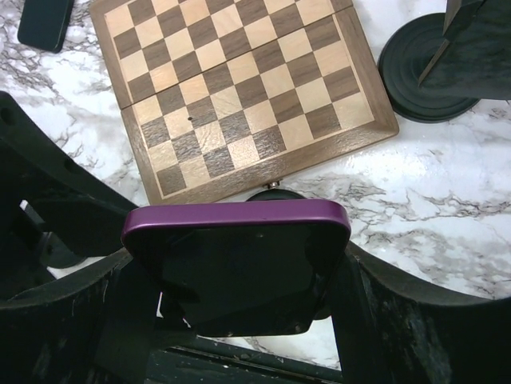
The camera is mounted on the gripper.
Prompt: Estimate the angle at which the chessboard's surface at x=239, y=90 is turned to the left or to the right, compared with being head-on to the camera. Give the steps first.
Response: Normal (right, down, forward): x=-0.20, y=0.00, z=-0.98
Result: 15° left.

